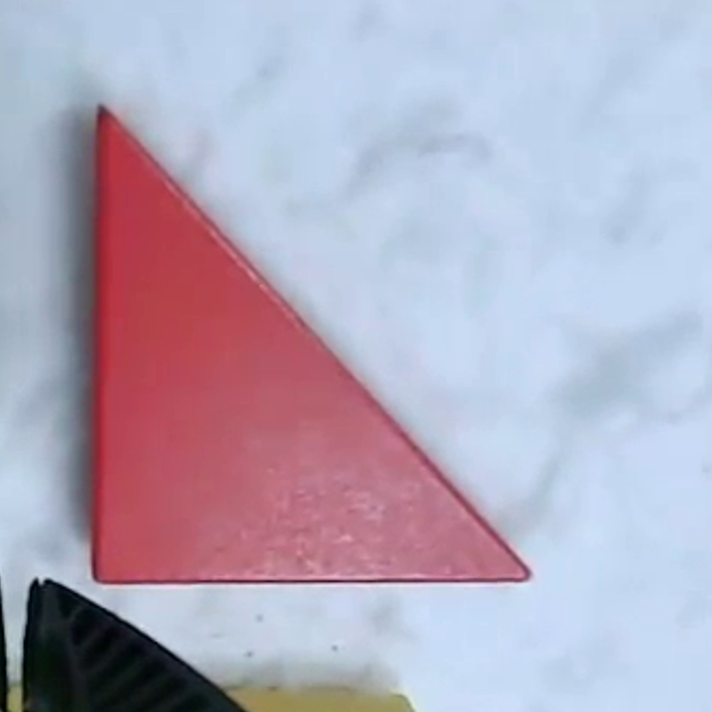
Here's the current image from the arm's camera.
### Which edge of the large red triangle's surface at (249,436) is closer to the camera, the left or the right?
Left.

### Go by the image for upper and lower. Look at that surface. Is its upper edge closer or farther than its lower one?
Closer.

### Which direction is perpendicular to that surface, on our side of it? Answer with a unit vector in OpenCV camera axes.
[0.28, 0.25, -0.93]

